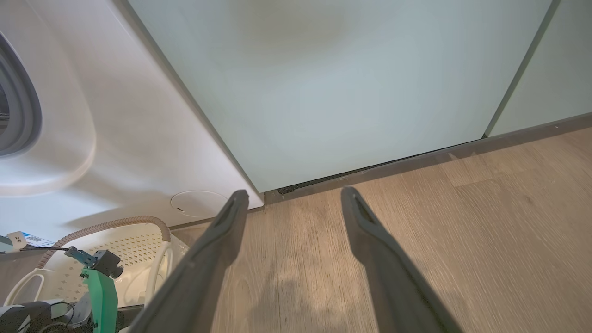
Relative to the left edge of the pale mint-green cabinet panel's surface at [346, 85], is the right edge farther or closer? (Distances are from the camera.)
farther
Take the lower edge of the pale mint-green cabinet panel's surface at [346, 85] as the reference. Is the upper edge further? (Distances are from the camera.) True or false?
false
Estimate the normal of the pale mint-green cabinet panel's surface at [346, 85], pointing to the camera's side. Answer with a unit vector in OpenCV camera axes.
(0.13, 0.78, -0.61)
